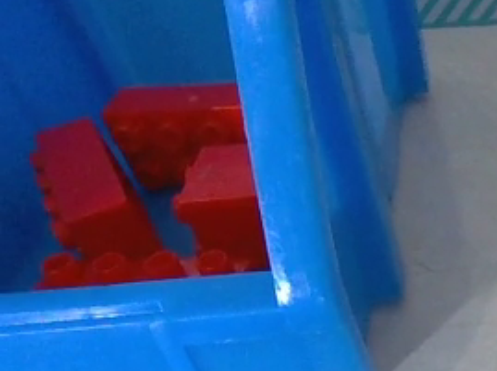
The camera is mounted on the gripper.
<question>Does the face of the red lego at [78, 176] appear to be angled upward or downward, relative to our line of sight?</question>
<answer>Up.</answer>
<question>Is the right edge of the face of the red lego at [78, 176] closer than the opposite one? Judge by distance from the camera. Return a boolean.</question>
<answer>True</answer>
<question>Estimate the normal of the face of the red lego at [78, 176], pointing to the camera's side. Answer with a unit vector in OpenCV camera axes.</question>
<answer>(-0.32, -0.80, -0.51)</answer>
